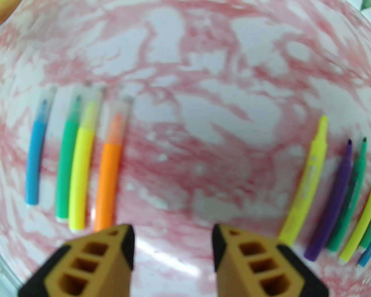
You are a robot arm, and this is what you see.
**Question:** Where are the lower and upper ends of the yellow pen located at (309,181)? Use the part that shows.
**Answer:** (283,243) and (324,116)

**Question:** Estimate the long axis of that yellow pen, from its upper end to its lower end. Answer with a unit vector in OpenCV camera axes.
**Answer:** (-0.37, 0.93, -0.05)

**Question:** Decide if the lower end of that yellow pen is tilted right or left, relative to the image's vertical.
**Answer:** Left

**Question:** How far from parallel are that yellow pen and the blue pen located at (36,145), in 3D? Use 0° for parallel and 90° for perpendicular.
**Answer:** 15 degrees

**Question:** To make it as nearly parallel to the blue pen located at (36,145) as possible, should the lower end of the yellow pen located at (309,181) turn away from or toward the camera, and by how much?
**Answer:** Turn it away from the camera by 6 degrees

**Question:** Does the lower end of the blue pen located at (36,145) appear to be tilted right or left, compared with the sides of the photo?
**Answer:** Left

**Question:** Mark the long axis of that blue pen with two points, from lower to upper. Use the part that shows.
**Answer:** (31,205) and (50,86)

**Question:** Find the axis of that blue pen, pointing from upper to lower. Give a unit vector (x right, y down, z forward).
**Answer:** (-0.13, 0.98, -0.12)

